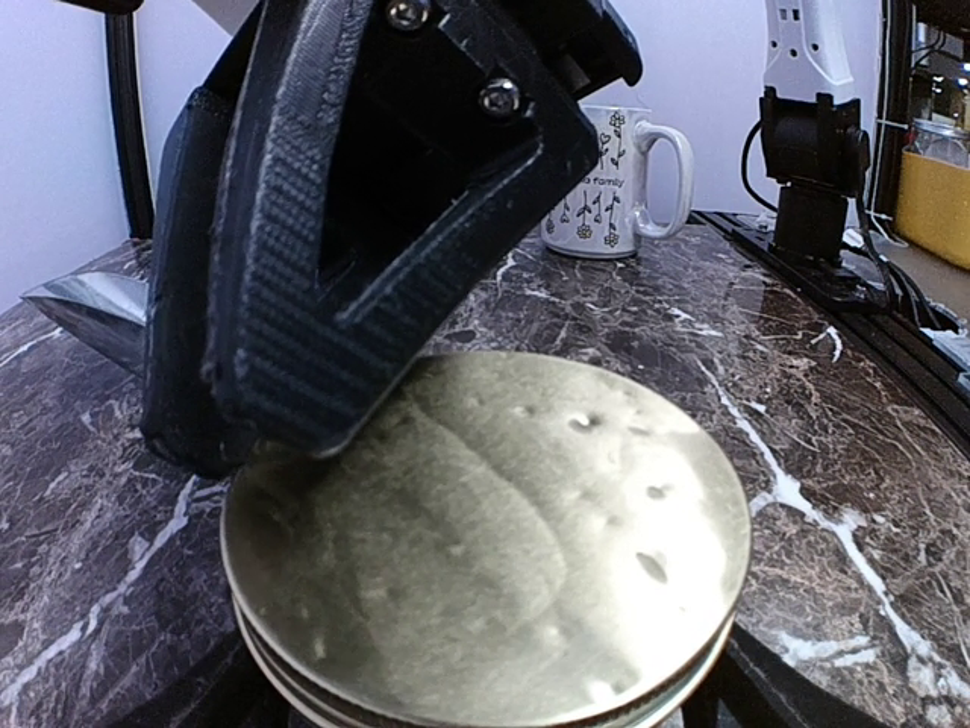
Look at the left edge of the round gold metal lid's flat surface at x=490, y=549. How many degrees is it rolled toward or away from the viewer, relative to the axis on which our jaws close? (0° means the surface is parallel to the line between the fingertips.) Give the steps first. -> Normal (right, down, forward): [-0.01, -0.85, -0.53]
Line between the fingertips: [1.00, -0.02, 0.01]
Result: 0 degrees.
